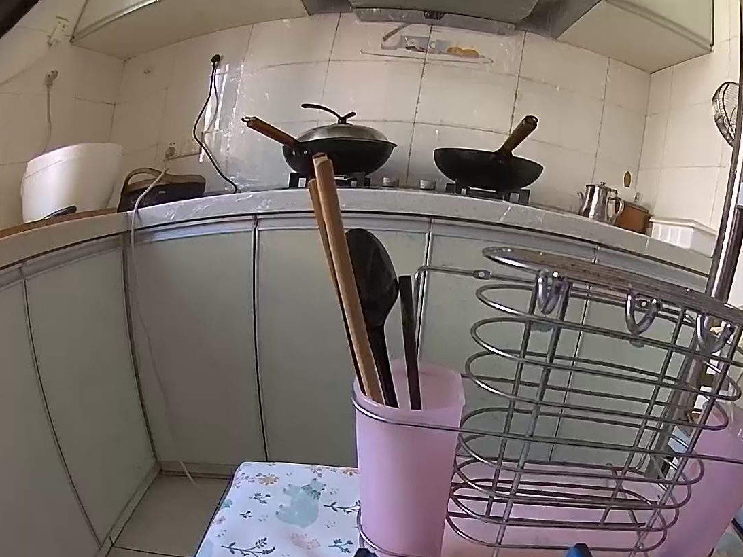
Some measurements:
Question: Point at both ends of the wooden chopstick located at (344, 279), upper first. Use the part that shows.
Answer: (320, 154) and (375, 404)

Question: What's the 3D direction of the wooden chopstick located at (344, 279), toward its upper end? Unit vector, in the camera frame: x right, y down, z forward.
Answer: [-0.21, -0.96, -0.17]

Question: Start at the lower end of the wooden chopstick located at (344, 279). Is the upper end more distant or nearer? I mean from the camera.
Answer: Nearer

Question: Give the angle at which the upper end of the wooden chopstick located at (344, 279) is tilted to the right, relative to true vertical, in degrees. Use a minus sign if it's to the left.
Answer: -16

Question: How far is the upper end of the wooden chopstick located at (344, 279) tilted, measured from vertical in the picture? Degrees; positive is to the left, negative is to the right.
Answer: 13

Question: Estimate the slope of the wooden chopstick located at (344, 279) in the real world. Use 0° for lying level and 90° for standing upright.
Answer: 74°

